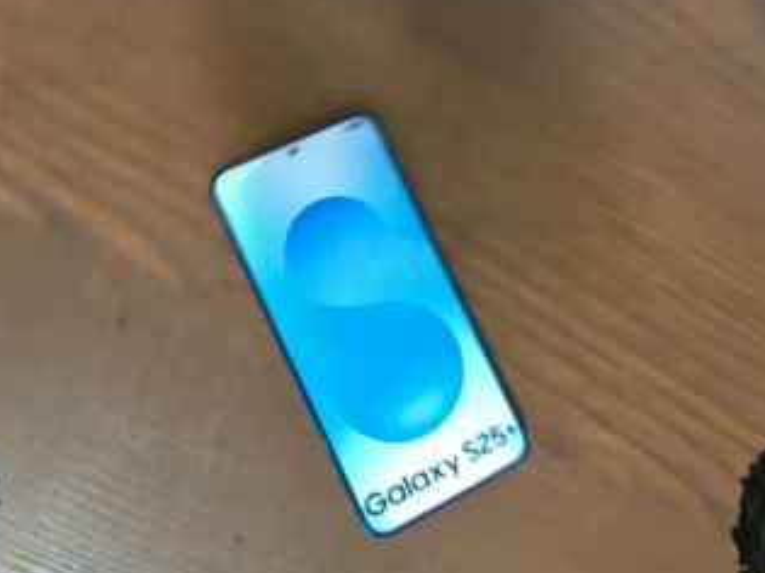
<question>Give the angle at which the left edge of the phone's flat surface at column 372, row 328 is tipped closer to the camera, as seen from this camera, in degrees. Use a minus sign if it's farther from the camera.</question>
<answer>12</answer>
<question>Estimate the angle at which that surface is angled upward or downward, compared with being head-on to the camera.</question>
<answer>up by 4°</answer>
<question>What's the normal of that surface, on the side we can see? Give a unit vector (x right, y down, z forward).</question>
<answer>[0.21, -0.12, -0.97]</answer>
